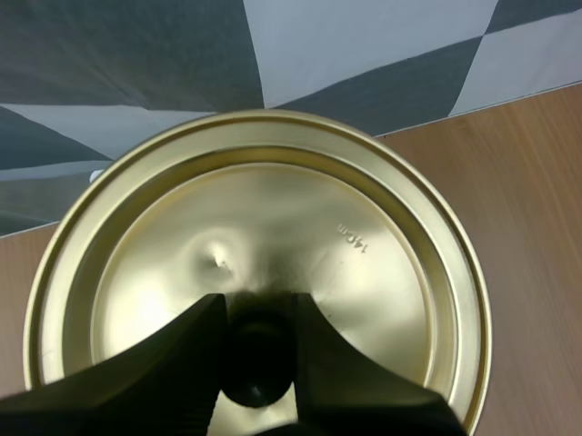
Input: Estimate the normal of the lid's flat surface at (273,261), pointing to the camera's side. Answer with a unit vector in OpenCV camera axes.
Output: (0.01, -0.11, -0.99)
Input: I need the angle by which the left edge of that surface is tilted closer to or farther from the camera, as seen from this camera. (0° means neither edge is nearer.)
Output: farther from the camera by 2 deg
